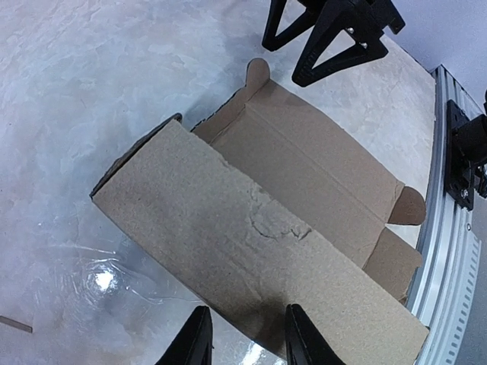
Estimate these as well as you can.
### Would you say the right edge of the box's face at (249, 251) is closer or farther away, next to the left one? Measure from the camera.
farther away

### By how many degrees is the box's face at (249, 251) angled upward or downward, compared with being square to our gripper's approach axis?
39° upward

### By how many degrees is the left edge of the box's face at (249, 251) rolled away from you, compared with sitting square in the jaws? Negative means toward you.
-9

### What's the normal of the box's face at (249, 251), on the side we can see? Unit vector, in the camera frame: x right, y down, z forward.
(0.15, -0.22, -0.96)

